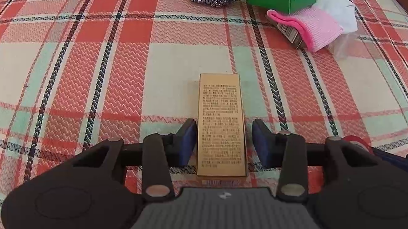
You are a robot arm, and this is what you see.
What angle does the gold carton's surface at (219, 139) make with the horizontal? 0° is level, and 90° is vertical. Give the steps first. Normal (right, down, forward): [-0.06, -0.46, -0.89]
Up: [0.09, -0.46, -0.88]
Result: 9°
